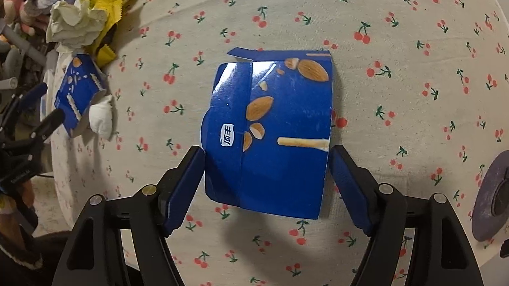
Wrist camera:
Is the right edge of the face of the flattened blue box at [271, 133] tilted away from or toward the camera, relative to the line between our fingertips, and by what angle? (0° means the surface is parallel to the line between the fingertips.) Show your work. Normal (right, down, forward): (-0.31, 0.02, -0.95)
Line between the fingertips: (1.00, 0.01, -0.06)
Result: Toward the camera by 14°
